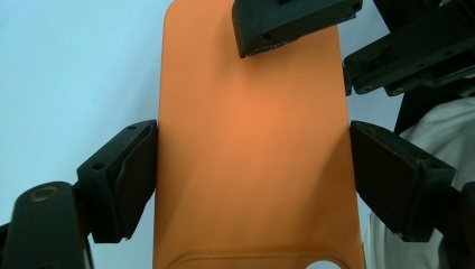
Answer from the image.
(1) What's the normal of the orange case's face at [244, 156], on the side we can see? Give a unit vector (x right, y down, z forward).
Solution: [0.04, -0.18, -0.98]
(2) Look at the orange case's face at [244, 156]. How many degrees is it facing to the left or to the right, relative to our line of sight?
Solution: Right by 4 degrees
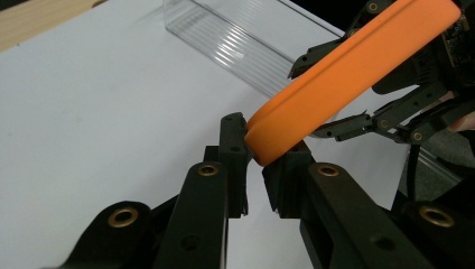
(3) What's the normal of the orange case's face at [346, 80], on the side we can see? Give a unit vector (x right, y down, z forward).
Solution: [-0.08, 0.16, -0.98]
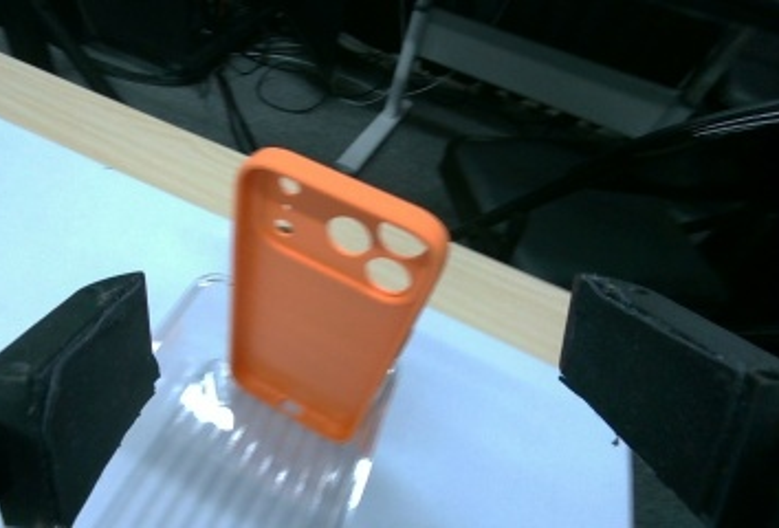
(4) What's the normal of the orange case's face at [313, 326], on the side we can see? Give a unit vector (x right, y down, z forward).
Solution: [-0.33, 0.59, -0.74]
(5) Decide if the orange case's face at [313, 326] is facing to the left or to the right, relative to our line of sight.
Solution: Left
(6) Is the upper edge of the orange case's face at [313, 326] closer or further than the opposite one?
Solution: Closer
